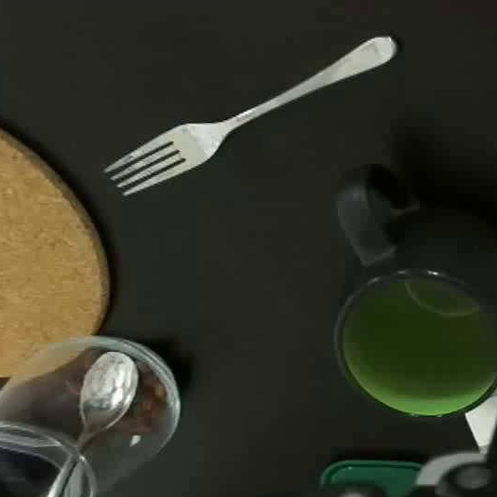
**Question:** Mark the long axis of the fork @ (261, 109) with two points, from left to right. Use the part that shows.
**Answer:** (113, 184) and (395, 42)

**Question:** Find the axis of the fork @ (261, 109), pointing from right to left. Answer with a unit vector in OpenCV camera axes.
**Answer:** (-0.76, 0.41, 0.51)

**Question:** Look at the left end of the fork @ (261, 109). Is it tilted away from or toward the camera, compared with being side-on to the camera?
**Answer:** away from the camera

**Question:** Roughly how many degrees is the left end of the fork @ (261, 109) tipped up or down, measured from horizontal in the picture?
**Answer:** down by 27°

